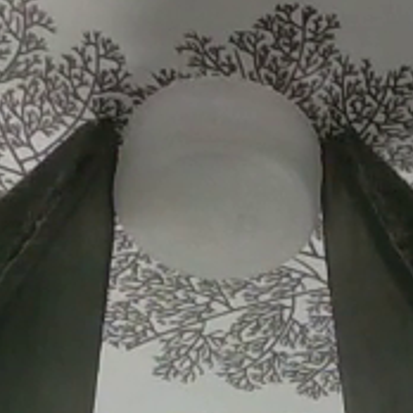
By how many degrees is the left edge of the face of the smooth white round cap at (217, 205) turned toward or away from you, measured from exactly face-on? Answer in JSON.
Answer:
{"direction": "away", "degrees": 1}
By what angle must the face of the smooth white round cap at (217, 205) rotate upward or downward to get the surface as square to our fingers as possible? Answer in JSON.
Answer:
{"turn": "down", "degrees": 19}
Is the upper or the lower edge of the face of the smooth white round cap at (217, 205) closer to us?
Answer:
Upper.
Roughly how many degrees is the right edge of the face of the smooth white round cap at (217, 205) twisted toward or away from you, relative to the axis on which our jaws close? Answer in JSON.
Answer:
{"direction": "none", "degrees": 0}
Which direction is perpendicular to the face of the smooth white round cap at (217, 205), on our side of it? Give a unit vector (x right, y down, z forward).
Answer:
[-0.02, 0.66, -0.75]
